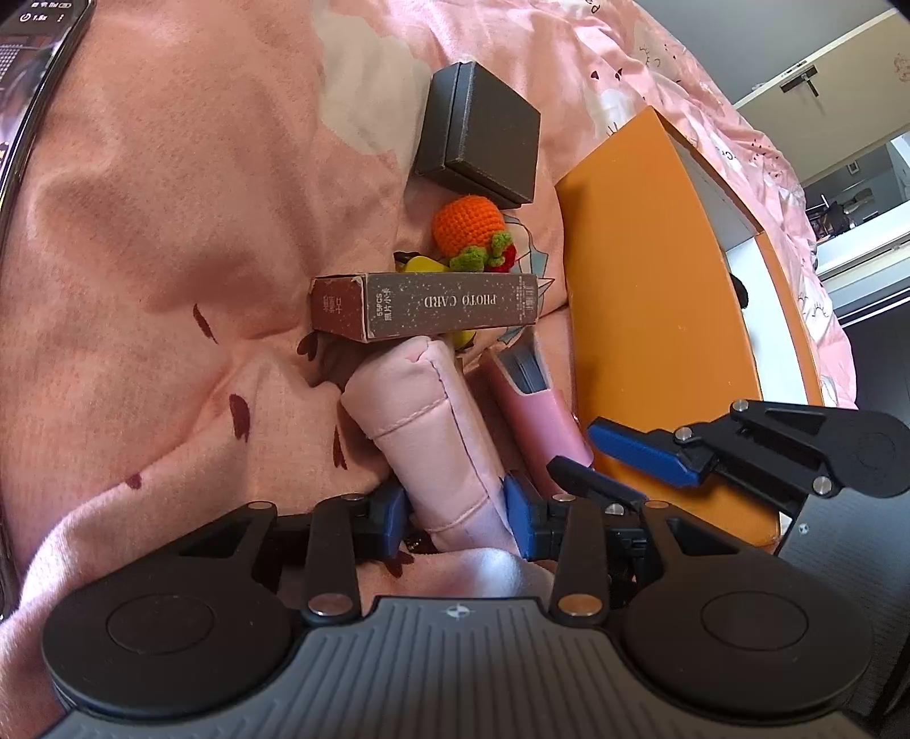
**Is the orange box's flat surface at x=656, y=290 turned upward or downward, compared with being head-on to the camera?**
up

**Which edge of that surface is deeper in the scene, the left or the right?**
left

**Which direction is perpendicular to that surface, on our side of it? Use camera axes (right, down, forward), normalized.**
[-0.87, -0.24, -0.44]

